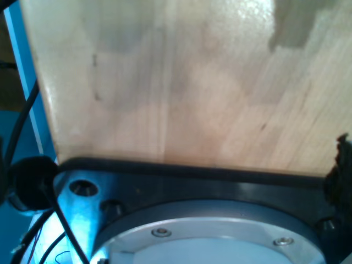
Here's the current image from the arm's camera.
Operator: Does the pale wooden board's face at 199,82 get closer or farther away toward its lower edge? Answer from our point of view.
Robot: farther away
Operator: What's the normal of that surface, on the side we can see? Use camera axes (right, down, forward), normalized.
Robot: (-0.03, 0.68, -0.73)
